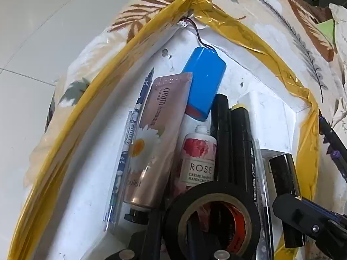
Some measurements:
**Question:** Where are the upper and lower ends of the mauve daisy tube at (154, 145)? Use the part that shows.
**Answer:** (178, 68) and (134, 222)

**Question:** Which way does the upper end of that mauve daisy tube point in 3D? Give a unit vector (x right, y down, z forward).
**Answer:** x=0.24, y=-0.89, z=0.40

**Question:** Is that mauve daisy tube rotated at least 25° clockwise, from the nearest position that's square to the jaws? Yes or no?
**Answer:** No

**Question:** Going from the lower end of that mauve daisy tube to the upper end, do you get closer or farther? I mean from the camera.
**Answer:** Farther

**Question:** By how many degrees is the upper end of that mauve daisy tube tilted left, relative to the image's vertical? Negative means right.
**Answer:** -16

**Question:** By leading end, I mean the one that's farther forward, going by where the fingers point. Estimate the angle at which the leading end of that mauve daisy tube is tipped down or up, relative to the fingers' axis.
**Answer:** Up by 60°

